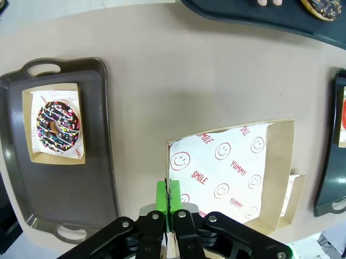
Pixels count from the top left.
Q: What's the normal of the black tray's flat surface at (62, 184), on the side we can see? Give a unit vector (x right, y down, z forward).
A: (0.02, 0.19, -0.98)
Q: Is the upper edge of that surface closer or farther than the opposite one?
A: closer
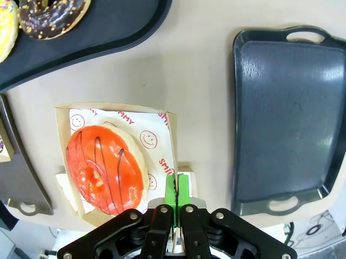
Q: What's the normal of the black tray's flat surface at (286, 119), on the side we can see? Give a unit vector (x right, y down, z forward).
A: (-0.04, 0.41, -0.91)
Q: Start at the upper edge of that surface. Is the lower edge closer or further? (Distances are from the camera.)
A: further
